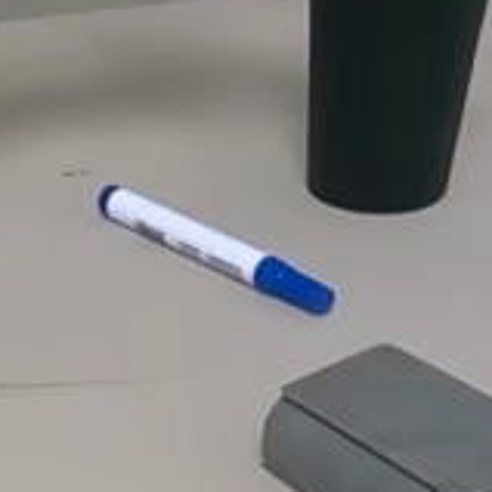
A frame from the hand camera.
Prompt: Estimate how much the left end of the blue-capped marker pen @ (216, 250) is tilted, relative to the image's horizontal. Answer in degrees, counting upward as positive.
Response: 26

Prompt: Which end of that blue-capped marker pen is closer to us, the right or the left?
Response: right

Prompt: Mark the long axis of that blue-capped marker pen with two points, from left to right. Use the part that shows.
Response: (100, 195) and (333, 306)

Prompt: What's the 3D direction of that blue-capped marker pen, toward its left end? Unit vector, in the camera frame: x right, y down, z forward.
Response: (-0.70, -0.33, 0.63)

